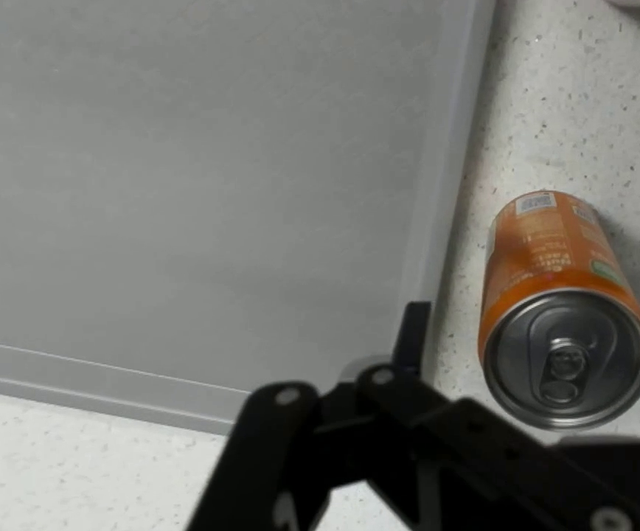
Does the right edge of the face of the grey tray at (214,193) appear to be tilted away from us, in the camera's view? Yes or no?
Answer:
No
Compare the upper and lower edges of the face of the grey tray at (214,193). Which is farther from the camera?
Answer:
The lower edge
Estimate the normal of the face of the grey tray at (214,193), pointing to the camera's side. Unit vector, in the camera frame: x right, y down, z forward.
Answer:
[-0.29, 0.40, -0.87]
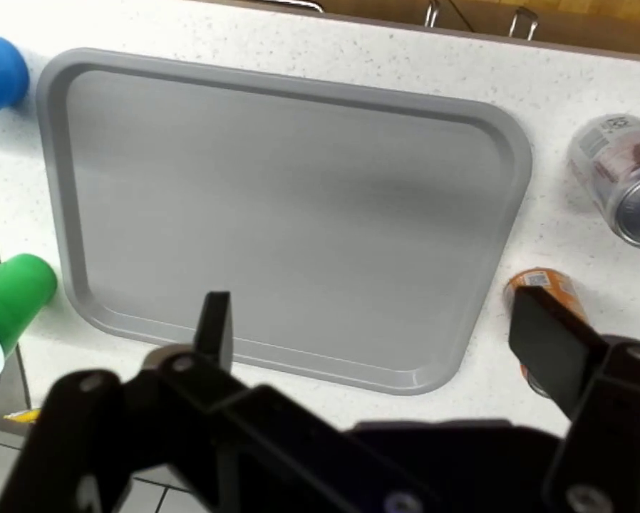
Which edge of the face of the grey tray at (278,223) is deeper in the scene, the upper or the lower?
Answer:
The lower edge
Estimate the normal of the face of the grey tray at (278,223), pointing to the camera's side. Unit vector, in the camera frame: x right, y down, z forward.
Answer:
[-0.13, 0.51, -0.85]
